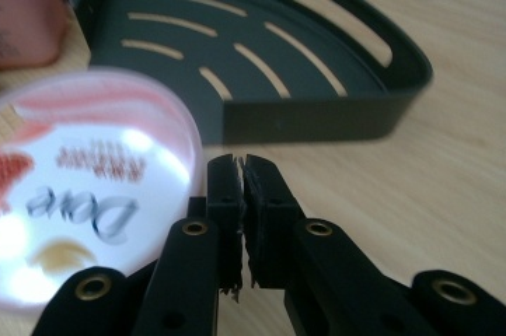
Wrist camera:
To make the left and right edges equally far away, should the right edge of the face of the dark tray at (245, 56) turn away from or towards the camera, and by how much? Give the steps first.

Normal (right, down, forward): x=0.09, y=-0.54, z=-0.84
Result: Turn it towards the camera by 5°.

